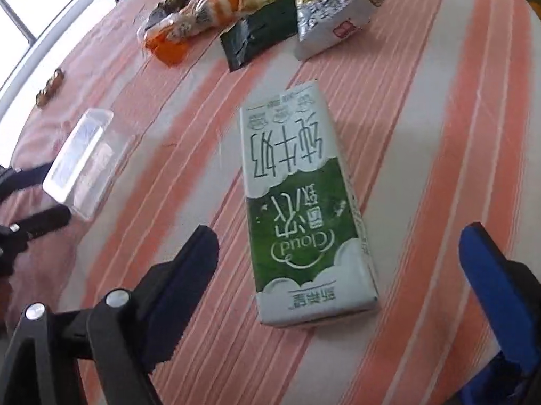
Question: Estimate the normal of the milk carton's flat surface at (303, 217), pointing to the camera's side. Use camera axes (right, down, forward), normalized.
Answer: x=-0.41, y=-0.40, z=-0.82

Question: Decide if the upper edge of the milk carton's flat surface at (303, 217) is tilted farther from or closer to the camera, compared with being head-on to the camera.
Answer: farther

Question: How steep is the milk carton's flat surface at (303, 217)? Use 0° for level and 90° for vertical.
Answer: 3 deg

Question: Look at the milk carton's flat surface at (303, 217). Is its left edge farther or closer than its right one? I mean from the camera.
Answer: farther

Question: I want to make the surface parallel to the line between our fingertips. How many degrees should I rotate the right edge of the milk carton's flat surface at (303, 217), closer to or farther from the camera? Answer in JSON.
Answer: {"turn": "farther", "degrees": 15}

